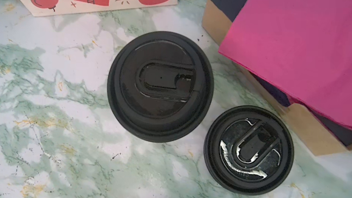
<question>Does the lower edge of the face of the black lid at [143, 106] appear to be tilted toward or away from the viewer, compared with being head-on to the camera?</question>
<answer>Toward</answer>
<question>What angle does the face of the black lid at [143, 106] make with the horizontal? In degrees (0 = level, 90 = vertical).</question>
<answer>2 deg</answer>
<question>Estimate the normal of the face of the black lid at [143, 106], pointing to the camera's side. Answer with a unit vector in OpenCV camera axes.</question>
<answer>(-0.02, -0.29, -0.96)</answer>
